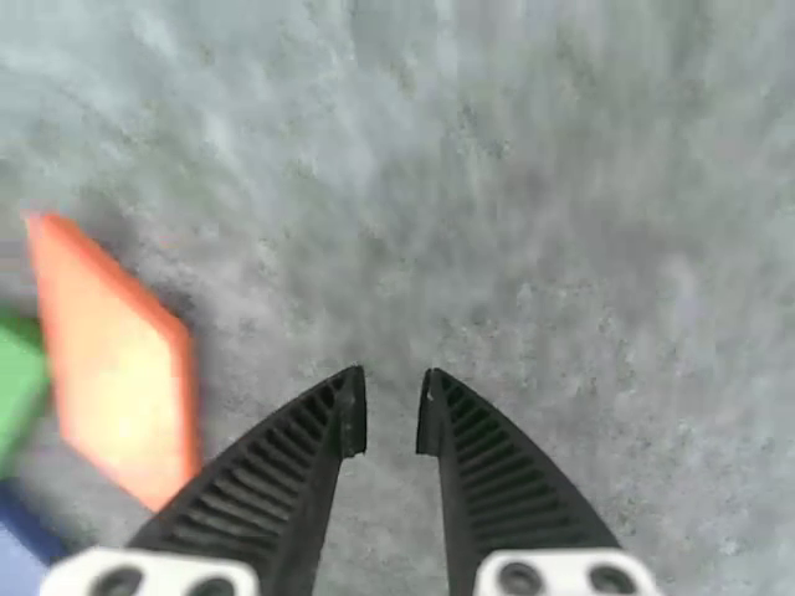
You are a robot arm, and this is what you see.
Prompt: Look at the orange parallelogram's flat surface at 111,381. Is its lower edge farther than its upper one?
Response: yes

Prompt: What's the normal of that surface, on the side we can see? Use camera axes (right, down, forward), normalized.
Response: x=-0.02, y=0.24, z=-0.97

